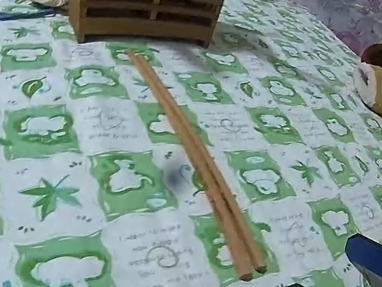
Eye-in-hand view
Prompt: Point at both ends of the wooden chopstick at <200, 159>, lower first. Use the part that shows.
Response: <257, 275> and <132, 49>

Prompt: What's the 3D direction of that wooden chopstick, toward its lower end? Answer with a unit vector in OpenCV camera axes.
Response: x=0.39, y=0.69, z=-0.60

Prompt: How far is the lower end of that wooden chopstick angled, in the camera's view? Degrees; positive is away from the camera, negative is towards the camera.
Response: -40

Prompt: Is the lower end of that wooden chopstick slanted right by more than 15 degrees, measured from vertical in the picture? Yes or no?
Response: Yes

